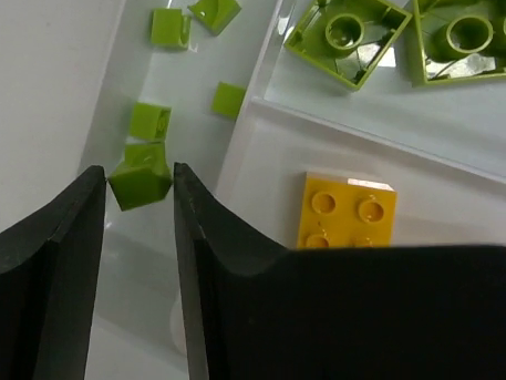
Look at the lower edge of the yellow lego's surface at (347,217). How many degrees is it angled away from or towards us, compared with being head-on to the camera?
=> 10° away
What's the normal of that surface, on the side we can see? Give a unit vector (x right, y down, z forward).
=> [-0.16, 0.11, -0.98]
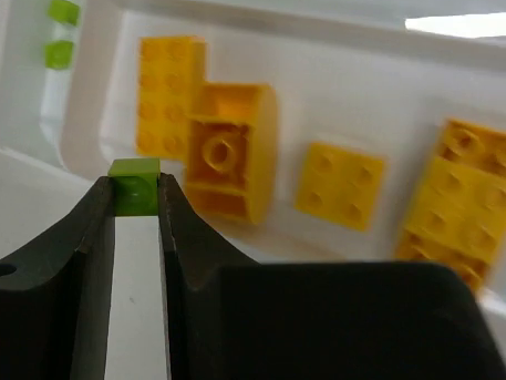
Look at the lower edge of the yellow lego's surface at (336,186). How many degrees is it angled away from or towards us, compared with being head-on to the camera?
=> 7° away
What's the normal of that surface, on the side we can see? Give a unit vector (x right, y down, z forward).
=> [-0.29, 0.14, -0.95]
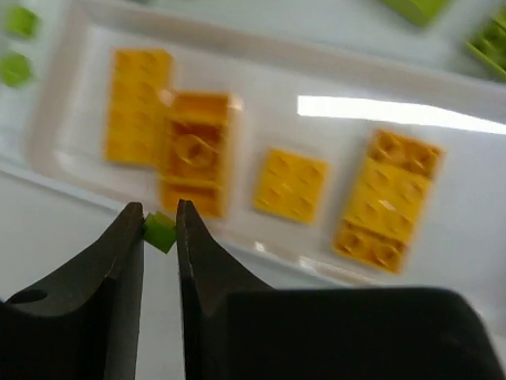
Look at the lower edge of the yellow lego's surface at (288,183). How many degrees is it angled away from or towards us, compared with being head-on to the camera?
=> 4° towards
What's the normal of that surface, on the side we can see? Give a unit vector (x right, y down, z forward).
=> [-0.16, -0.06, -0.98]
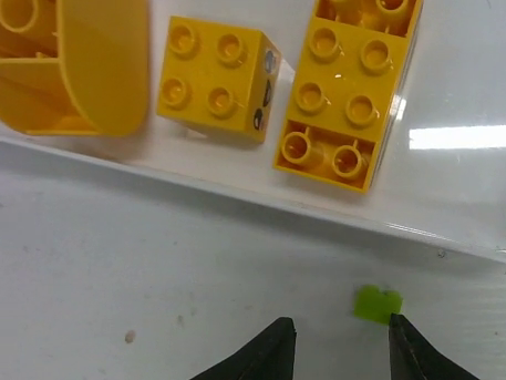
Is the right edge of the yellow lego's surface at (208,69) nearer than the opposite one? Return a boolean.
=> true
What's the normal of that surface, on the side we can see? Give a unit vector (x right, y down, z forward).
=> [-0.34, -0.04, -0.94]
